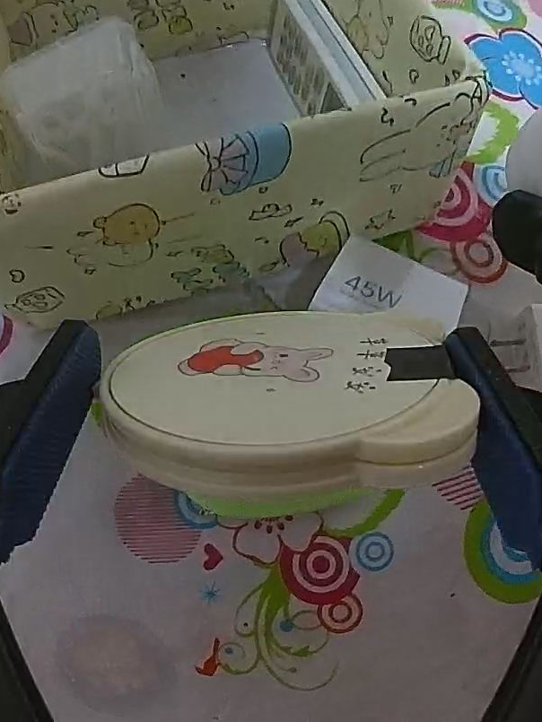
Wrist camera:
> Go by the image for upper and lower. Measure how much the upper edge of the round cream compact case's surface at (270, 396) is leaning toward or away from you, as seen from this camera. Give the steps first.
Normal (right, down, forward): x=-0.06, y=-0.86, z=-0.51
Result: 56 deg away from me
